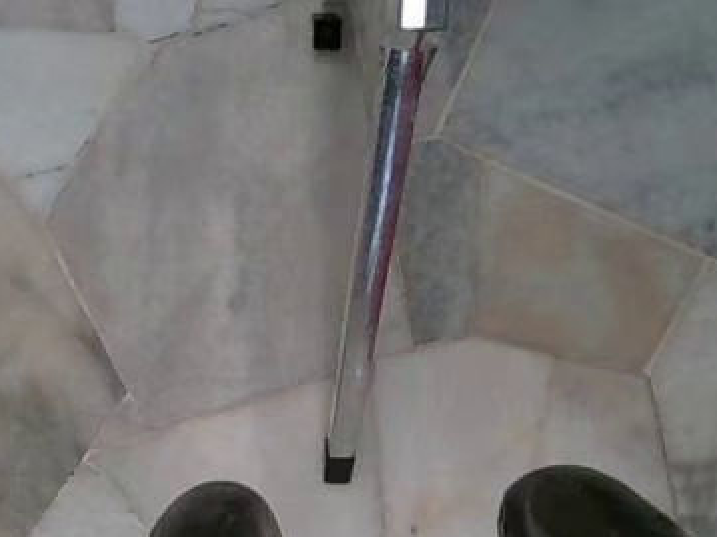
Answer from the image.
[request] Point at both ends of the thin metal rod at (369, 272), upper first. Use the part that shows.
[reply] (406, 33) and (337, 483)
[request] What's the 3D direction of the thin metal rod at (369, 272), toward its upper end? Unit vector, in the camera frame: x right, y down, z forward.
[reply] [0.10, -0.77, -0.63]
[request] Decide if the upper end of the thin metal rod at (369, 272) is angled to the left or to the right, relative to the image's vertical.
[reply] right
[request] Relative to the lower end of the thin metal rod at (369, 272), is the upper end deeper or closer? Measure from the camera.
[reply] closer
